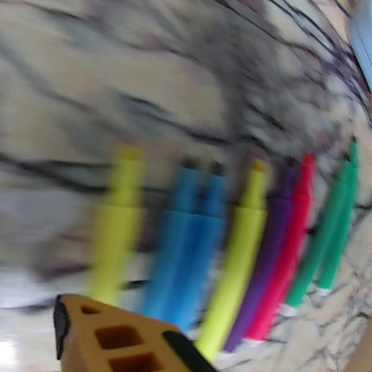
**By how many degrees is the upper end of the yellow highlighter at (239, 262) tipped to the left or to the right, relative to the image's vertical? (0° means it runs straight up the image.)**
to the right by 16 degrees

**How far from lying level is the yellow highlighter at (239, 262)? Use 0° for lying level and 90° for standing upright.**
3 degrees

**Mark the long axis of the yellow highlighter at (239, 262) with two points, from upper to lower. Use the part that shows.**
(260, 159) and (201, 359)

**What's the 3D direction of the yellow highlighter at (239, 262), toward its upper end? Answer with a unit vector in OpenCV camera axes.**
[0.19, -0.98, 0.08]

